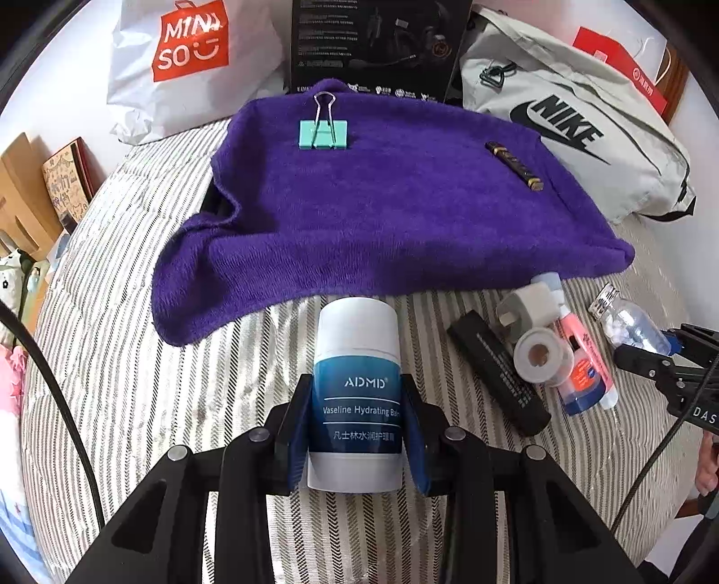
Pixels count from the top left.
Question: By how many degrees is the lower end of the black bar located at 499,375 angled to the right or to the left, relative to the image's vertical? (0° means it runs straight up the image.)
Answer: to the right by 34°

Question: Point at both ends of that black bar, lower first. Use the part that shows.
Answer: 537,434 and 457,318

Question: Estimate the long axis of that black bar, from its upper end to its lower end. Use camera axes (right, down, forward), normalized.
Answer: x=0.52, y=0.75, z=-0.41

